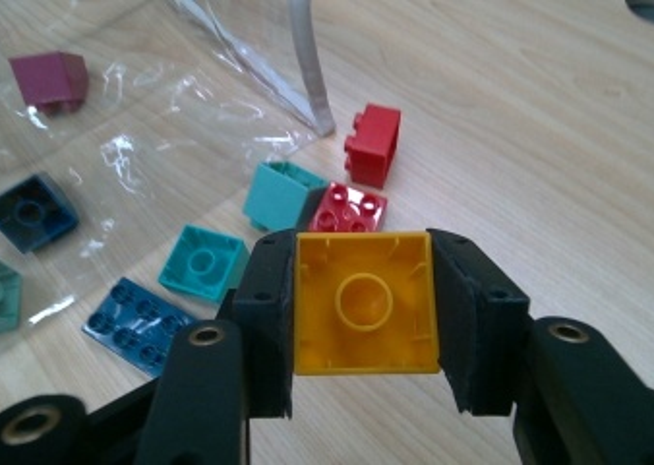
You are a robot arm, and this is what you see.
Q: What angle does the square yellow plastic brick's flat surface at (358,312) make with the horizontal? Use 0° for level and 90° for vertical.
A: 14°
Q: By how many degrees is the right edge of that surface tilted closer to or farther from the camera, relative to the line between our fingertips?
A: 0°
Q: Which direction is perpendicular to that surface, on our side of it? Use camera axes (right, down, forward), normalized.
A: [0.01, -0.23, -0.97]
